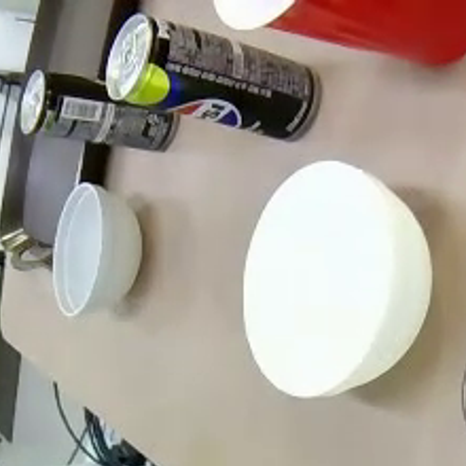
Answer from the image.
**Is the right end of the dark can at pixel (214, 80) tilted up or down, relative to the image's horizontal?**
Down

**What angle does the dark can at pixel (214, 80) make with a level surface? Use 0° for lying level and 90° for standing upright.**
87 deg

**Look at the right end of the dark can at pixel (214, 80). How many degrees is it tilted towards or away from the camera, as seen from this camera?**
Away from the camera by 29 deg

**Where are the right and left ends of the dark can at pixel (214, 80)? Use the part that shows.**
(316, 111) and (110, 54)

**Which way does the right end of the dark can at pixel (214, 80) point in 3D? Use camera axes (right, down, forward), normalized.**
x=0.83, y=0.15, z=0.53

